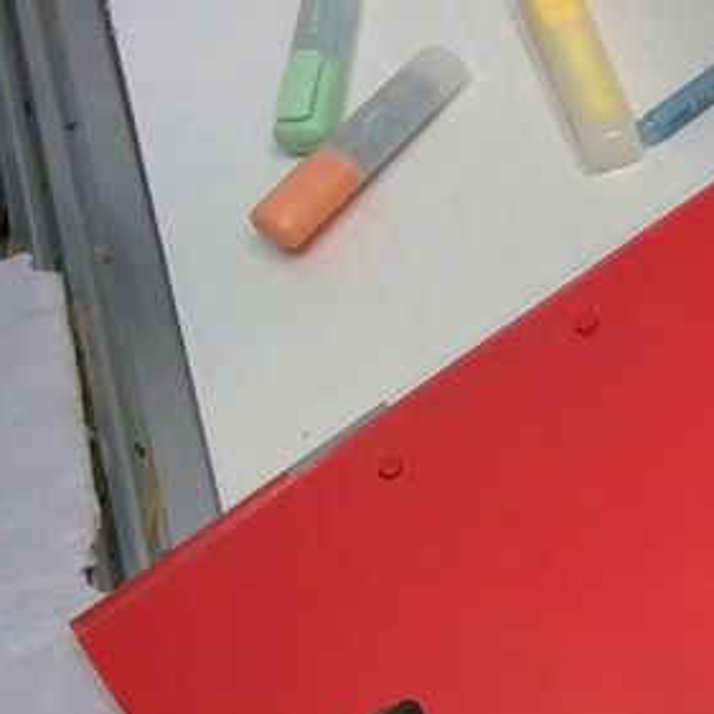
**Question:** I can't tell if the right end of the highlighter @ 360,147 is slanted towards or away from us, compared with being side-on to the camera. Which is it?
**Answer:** Away

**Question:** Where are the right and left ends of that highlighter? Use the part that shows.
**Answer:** 454,54 and 268,239

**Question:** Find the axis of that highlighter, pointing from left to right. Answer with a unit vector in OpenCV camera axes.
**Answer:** [0.57, -0.68, 0.46]

